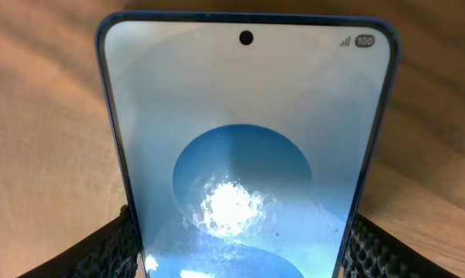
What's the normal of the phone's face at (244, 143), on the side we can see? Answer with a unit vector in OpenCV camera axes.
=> x=-0.06, y=0.39, z=-0.92
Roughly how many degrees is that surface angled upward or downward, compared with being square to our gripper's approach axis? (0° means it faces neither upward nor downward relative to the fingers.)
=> 3 degrees upward
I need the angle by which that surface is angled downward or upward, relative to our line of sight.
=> 24 degrees downward
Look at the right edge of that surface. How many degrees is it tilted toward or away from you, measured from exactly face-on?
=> 1 degree toward me
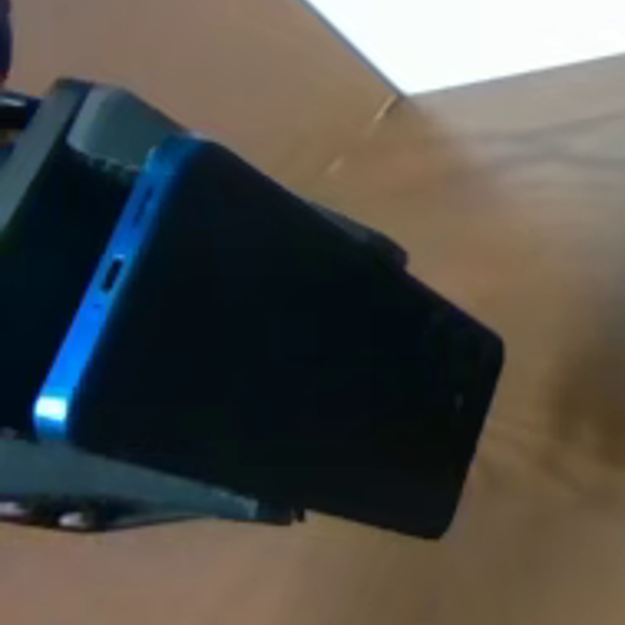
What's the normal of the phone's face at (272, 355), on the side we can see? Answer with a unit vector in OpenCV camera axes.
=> x=0.77, y=0.13, z=-0.63
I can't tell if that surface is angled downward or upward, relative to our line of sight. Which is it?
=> downward
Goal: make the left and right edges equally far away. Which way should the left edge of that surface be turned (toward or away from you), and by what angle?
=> turn it 49 degrees away from me
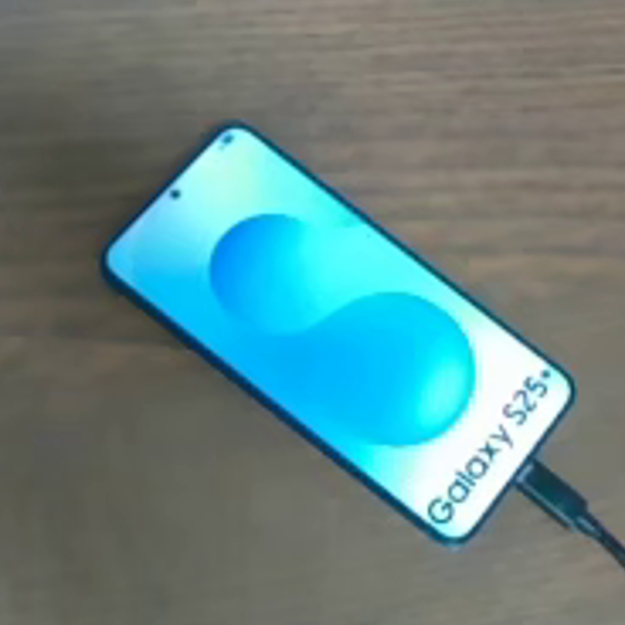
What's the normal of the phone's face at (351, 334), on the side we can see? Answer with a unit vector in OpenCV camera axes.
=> x=0.05, y=-0.35, z=-0.94
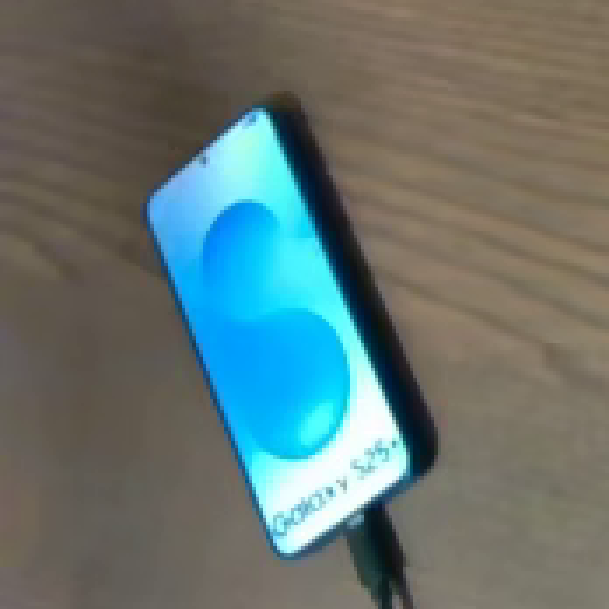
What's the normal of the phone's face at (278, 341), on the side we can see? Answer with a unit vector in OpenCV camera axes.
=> x=-0.79, y=-0.04, z=-0.61
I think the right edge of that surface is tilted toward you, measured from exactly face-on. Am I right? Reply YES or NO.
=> YES
